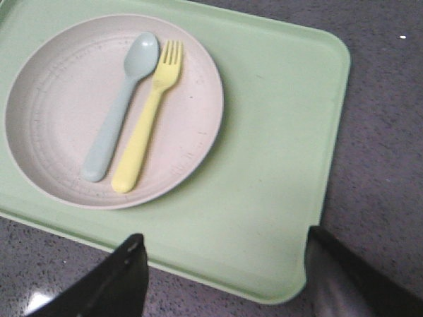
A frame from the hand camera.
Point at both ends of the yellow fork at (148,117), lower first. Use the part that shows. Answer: (118,192) and (178,40)
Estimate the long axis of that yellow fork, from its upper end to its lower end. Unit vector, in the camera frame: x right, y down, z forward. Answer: (-0.27, 0.89, -0.36)
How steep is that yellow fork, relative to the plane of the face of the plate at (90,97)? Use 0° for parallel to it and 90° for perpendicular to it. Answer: 1°
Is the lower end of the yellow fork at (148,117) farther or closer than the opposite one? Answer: Closer
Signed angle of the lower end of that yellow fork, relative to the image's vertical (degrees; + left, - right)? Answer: 22
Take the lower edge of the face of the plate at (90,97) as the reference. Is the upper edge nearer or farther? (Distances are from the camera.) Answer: Farther
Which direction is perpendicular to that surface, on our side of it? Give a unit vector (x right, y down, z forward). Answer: (-0.04, -0.36, -0.93)
